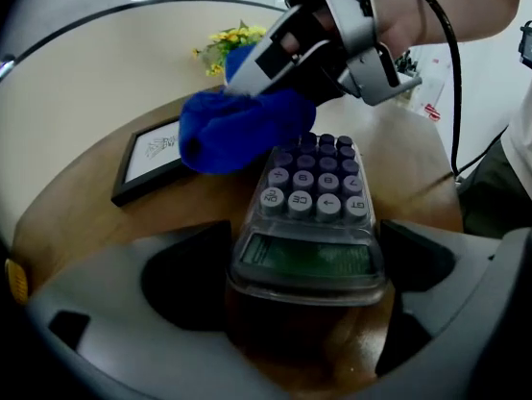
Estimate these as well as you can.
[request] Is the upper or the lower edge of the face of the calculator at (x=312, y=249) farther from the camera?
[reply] Upper
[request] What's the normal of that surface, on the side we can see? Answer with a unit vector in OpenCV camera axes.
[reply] [-0.17, -0.59, -0.79]
